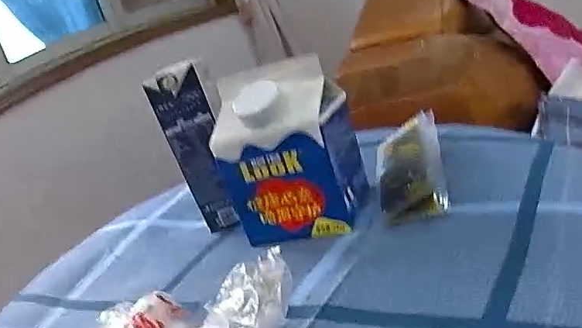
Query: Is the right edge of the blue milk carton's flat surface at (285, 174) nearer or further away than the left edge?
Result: Nearer.
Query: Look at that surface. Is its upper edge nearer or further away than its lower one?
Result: Nearer.
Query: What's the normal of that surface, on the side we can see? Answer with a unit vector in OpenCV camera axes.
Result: x=-0.28, y=0.35, z=-0.89
